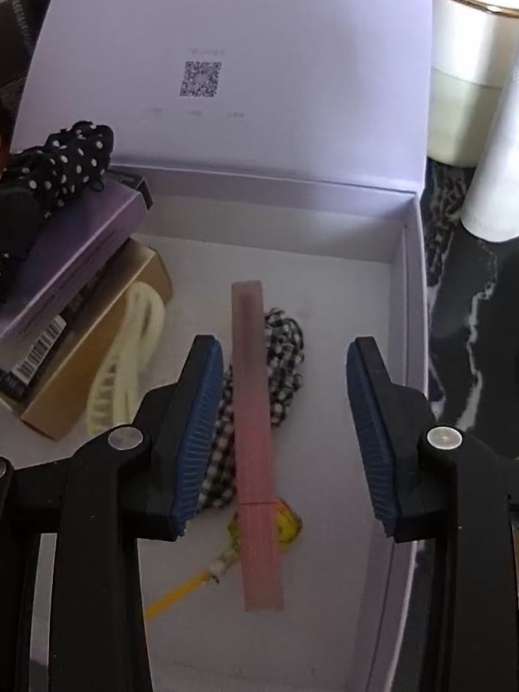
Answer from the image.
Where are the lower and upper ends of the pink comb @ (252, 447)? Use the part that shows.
(263, 610) and (245, 281)
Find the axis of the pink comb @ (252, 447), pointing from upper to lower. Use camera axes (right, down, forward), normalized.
[0.05, 0.92, -0.40]
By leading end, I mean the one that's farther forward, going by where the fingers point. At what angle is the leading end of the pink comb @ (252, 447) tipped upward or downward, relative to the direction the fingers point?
37° up.
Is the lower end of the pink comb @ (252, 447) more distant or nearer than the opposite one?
Nearer.
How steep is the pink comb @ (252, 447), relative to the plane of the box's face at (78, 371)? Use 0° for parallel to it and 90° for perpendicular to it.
34°.
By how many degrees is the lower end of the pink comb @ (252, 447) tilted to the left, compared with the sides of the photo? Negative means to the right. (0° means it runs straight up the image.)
-3
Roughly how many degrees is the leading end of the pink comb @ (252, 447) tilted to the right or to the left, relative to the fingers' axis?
5° left.
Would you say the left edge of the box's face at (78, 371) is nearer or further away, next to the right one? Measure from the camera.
Nearer.
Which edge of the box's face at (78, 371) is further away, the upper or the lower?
Lower.
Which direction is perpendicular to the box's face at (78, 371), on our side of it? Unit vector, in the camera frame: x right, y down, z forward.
[0.85, 0.44, -0.29]
